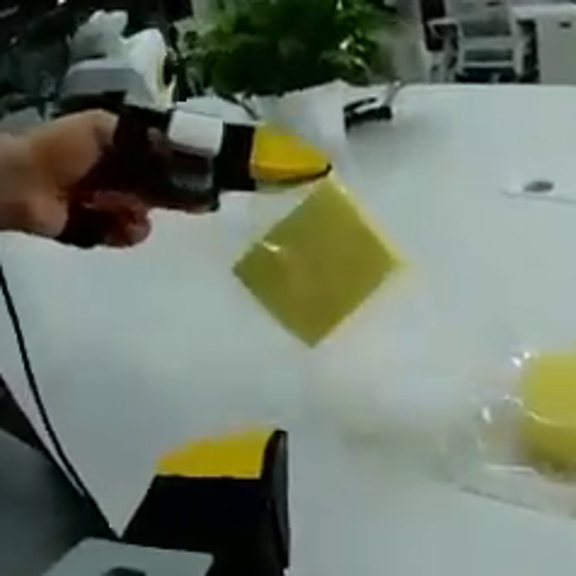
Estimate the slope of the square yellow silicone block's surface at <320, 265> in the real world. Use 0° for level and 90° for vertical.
54 degrees
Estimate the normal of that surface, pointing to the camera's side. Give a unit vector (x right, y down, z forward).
x=-0.18, y=-0.06, z=-0.98
